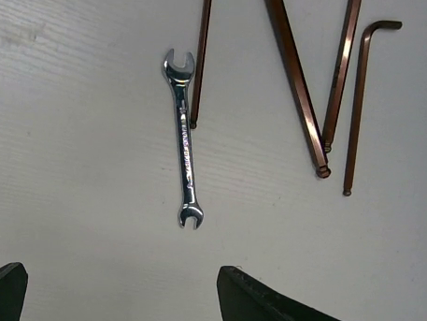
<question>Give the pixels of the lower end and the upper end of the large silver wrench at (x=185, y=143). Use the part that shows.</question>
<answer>(x=192, y=229) and (x=176, y=49)</answer>
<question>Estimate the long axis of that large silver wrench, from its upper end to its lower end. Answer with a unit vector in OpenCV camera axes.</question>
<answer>(0.08, 0.99, 0.11)</answer>
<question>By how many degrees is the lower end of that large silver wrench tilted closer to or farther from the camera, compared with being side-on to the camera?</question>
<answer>Farther from the camera by 3 deg</answer>
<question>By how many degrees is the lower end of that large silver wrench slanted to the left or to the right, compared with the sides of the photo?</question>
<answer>To the right by 5 deg</answer>
